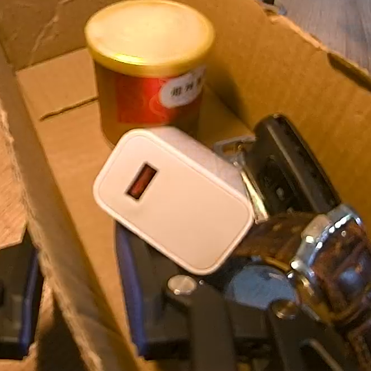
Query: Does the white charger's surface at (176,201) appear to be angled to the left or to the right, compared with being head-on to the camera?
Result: left
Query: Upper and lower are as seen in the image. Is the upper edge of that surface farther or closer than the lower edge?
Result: closer
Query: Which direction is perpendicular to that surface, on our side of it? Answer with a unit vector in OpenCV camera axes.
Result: (-0.14, 0.21, -0.97)
